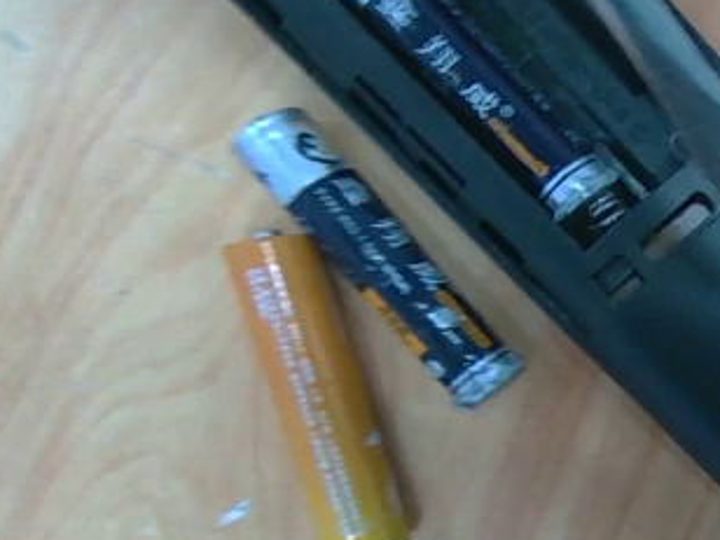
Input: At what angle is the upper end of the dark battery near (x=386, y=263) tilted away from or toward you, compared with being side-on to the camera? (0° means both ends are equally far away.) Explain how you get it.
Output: Ends: upper (x=262, y=116); lower (x=495, y=393)
Axis, lower to upper (right, down, forward): (-0.58, -0.79, 0.22)
Result: Away from me by 12 deg.
